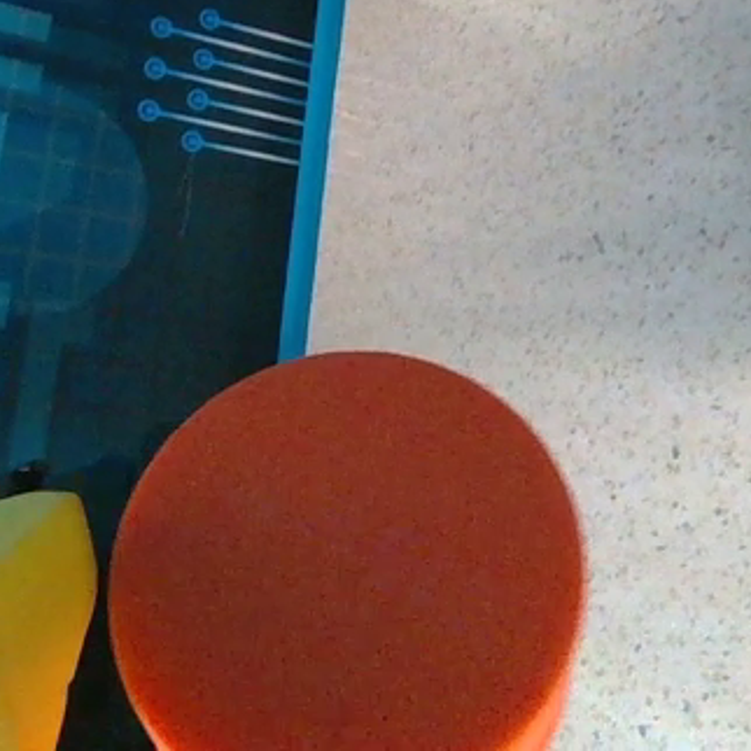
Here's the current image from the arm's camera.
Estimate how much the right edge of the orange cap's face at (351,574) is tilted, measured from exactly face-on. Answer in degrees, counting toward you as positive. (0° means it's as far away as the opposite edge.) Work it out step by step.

Normal (right, down, forward): [-0.11, -0.43, -0.90]
Result: 8

